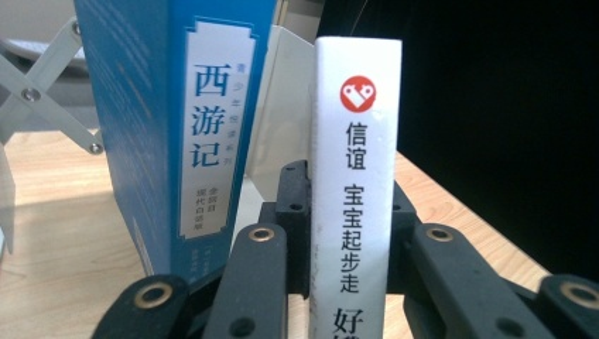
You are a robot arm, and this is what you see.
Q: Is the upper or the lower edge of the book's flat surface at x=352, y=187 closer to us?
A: The upper edge.
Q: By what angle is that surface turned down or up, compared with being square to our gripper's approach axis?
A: 7 degrees up.
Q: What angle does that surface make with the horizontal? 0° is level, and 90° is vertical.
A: 67 degrees.
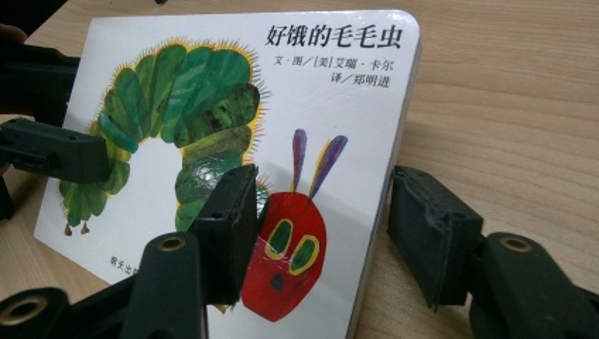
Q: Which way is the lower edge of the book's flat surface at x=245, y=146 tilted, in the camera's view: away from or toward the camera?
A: Toward the camera.
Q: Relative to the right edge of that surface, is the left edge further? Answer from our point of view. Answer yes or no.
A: Yes.
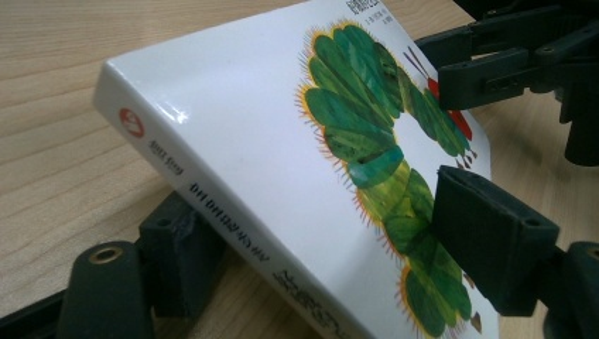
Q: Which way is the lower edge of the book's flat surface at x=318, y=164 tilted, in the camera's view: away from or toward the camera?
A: Toward the camera.
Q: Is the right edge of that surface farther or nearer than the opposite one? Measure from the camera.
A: Farther.
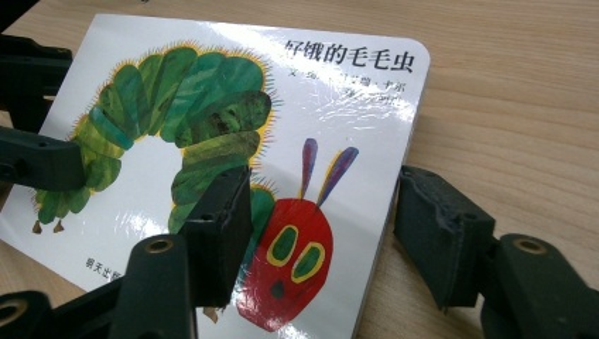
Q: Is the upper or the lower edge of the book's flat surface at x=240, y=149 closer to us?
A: The lower edge.
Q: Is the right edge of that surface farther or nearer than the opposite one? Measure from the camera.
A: Nearer.
